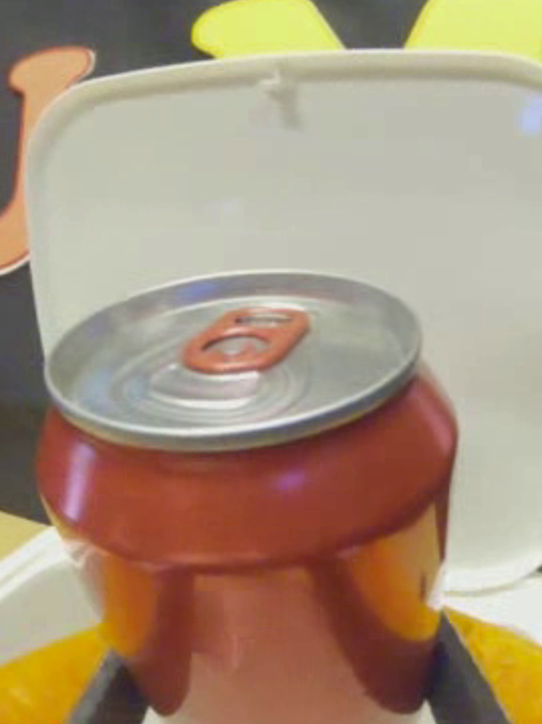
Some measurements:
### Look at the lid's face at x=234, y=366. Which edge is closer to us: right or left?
Right.

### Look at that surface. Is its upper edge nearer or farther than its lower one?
Farther.

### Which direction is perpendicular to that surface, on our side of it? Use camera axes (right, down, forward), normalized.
x=-0.10, y=-0.83, z=-0.55

